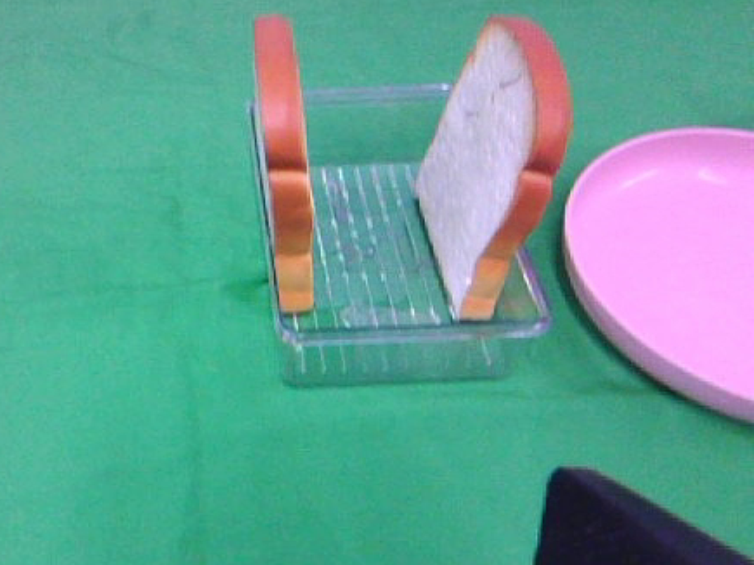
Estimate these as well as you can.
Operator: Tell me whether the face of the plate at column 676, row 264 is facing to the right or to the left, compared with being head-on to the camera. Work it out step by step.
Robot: Normal (right, down, forward): (0.23, -0.61, -0.76)
Result: Right.
